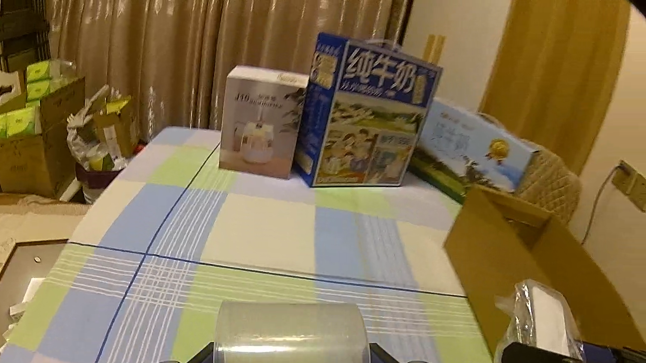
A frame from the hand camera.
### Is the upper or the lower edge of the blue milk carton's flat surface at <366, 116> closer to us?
Upper.

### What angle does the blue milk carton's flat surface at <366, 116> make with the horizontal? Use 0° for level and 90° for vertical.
90 deg.

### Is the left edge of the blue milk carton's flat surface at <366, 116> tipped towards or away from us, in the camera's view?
Towards.

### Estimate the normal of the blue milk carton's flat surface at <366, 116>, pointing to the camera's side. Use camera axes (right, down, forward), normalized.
[0.43, 0.48, -0.76]

